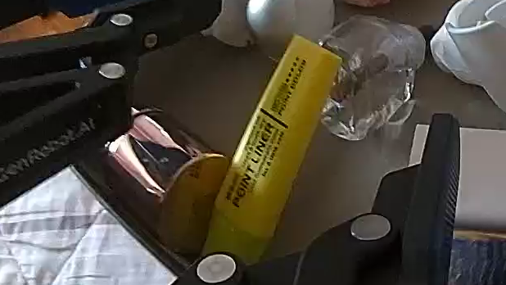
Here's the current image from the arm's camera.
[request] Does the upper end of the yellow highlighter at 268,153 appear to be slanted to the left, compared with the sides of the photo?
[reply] No
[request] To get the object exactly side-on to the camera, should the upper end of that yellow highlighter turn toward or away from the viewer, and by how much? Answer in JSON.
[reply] {"turn": "away", "degrees": 15}
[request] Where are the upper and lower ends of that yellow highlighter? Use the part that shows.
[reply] 319,46 and 223,262
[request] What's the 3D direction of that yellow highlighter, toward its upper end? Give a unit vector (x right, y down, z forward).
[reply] (0.42, -0.87, -0.25)
